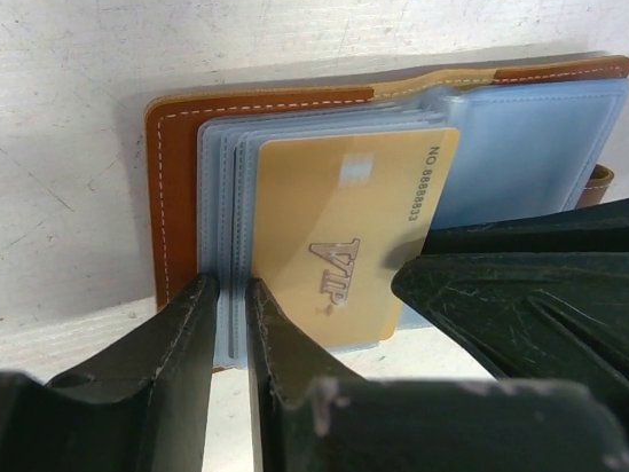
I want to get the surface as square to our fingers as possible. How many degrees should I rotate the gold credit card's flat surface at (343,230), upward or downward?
Turn it downward by 14 degrees
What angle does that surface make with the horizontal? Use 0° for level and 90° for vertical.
10 degrees
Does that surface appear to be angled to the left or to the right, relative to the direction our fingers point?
To the right
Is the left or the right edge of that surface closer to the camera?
The left edge
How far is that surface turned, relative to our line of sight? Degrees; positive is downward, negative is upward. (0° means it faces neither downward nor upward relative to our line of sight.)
39
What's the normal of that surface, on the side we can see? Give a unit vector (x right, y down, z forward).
[0.29, 0.60, -0.74]
